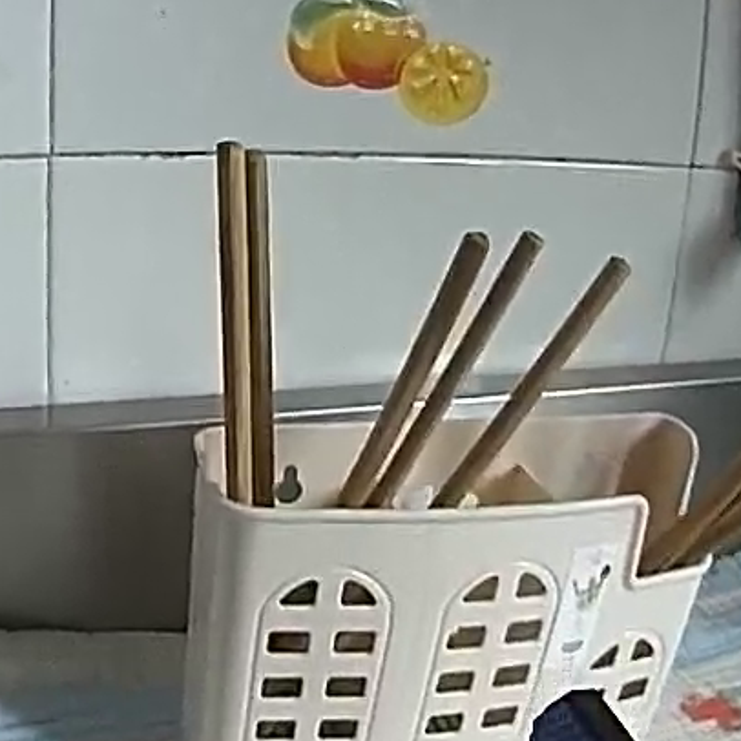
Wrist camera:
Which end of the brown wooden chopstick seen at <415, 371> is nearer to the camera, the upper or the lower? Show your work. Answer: Ends: lower <346, 509>; upper <481, 232>
Axis, upper to lower (right, down, forward): [-0.37, 0.79, 0.49]
Result: Upper
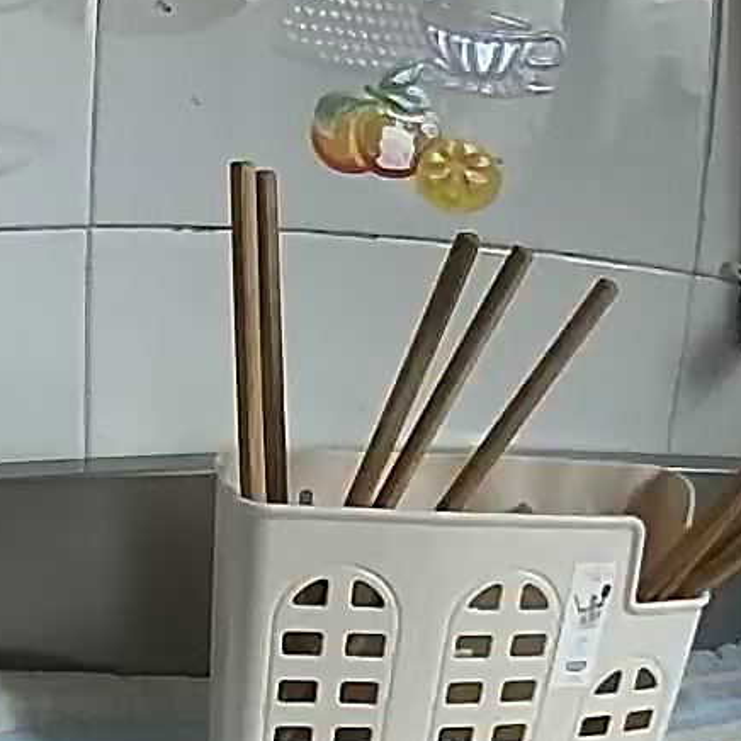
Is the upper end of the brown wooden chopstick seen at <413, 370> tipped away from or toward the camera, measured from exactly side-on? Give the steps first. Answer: Ends: upper <471, 233>; lower <354, 507>
Axis, lower to upper (right, down, forward): [0.34, -0.85, -0.40]
Result: Toward
